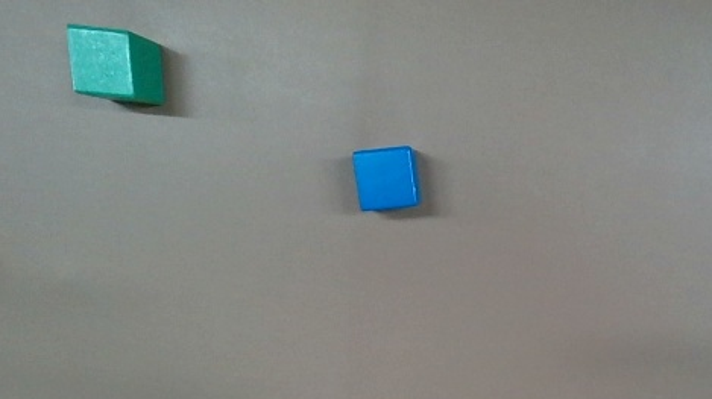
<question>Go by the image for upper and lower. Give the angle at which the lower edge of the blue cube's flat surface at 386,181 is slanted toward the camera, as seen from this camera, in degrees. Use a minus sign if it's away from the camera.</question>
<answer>-1</answer>
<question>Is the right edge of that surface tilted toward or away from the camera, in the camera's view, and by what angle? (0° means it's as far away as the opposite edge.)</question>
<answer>8 degrees toward the camera</answer>
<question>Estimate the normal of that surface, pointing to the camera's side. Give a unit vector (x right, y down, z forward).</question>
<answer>(-0.18, 0.04, -0.98)</answer>
